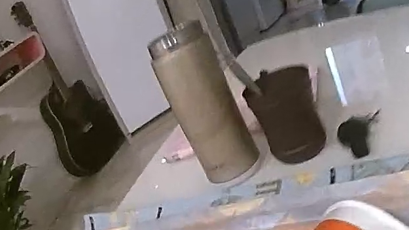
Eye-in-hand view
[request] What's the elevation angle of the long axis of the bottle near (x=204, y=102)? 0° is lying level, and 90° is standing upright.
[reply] 86°
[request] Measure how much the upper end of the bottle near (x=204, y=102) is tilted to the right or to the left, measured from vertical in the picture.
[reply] 21° to the left
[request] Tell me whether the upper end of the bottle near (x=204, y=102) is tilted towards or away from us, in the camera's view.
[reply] towards us
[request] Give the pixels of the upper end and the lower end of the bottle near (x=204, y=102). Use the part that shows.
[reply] (x=177, y=25) and (x=236, y=178)
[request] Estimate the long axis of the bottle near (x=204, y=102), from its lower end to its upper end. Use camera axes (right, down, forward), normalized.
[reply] x=-0.38, y=-0.87, z=-0.32
